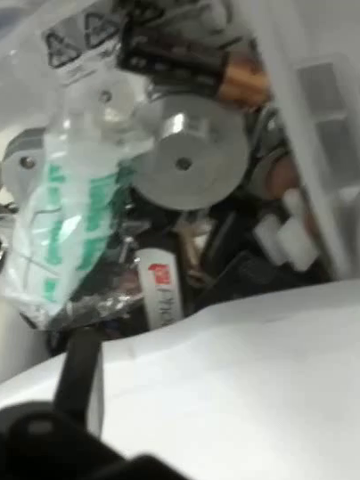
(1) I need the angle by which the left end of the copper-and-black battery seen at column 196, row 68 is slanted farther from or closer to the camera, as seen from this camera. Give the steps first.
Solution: Ends: left column 120, row 43; right column 271, row 93
Axis, right to left (right, down, forward): x=-0.95, y=-0.27, z=-0.16
Result: Closer by 7°.
